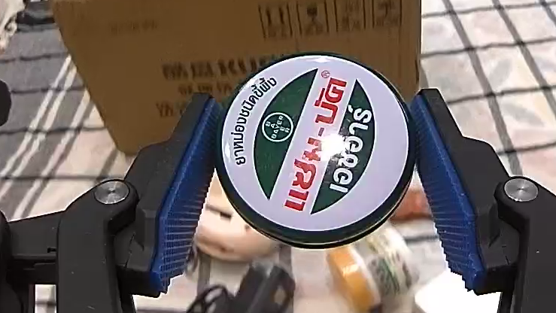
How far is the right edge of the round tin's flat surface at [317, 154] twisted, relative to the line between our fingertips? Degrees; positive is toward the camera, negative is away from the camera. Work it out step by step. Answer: Normal (right, down, forward): [-0.10, -0.24, -0.97]
Line between the fingertips: [1.00, 0.02, -0.07]
Result: 2
